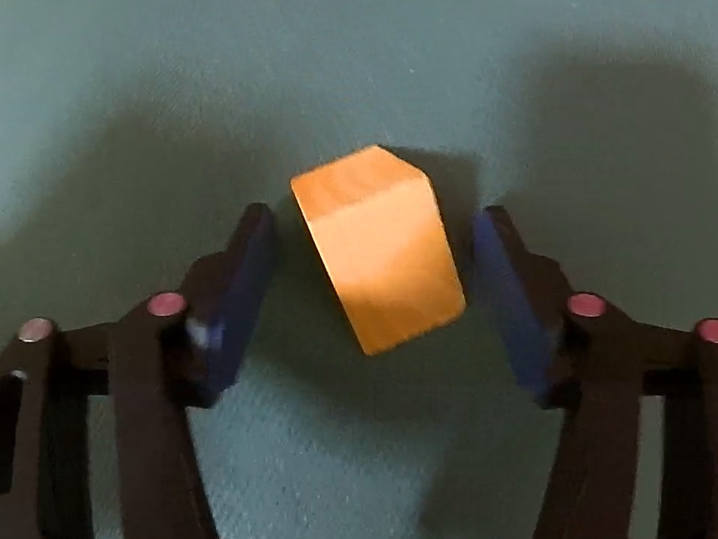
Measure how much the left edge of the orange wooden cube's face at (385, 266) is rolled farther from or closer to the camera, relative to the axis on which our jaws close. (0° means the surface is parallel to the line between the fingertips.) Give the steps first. Normal (right, down, forward): (0.19, 0.42, -0.89)
Line between the fingertips: (1.00, 0.01, -0.03)
Result: Closer by 12°.
